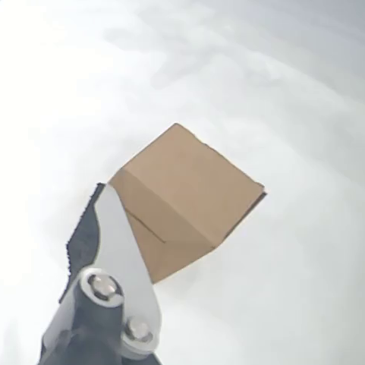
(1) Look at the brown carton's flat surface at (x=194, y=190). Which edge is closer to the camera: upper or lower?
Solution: lower
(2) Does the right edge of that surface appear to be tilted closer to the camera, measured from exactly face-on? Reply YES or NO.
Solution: NO
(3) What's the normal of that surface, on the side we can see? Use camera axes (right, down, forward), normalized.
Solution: x=0.51, y=-0.55, z=-0.66
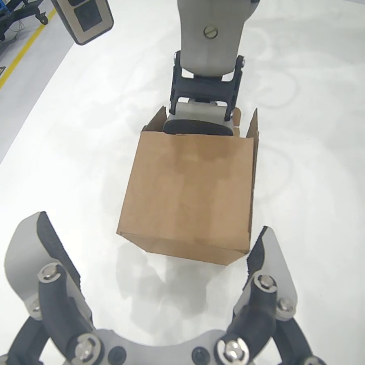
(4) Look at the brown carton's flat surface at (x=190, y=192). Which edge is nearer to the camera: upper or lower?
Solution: lower
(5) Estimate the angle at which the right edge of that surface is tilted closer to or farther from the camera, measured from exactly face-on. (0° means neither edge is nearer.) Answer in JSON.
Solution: {"direction": "closer", "degrees": 1}
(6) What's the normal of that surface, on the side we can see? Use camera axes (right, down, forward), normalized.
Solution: x=-0.06, y=-0.42, z=-0.90
